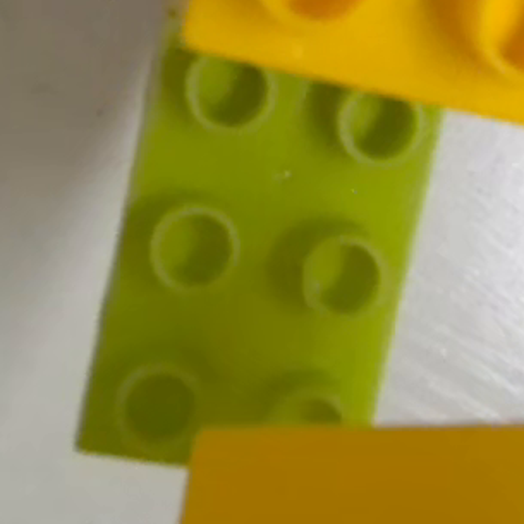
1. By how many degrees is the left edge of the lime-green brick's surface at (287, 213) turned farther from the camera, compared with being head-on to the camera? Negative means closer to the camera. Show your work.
Normal (right, down, forward): x=0.02, y=0.29, z=-0.96
Result: -2
